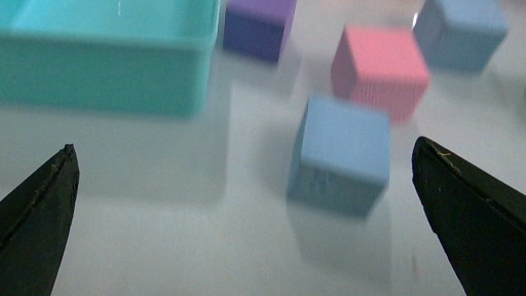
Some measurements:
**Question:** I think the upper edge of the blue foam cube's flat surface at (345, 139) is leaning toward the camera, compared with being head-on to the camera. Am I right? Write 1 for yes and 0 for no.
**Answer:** 0

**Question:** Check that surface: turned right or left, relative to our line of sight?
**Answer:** right

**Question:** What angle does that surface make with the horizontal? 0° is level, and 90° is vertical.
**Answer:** 1°

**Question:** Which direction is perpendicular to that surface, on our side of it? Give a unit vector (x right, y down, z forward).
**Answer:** x=0.11, y=-0.56, z=-0.82

